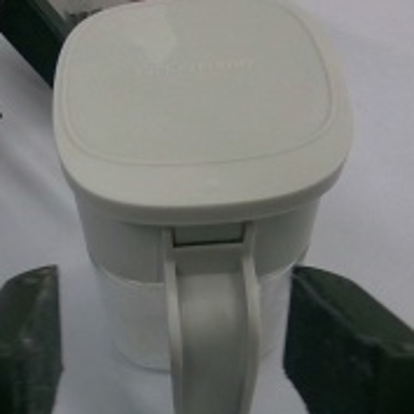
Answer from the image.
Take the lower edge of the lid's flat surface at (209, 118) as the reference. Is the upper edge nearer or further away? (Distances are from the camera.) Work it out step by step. Normal (right, down, forward): (0.01, -0.65, -0.76)
Result: Further away.
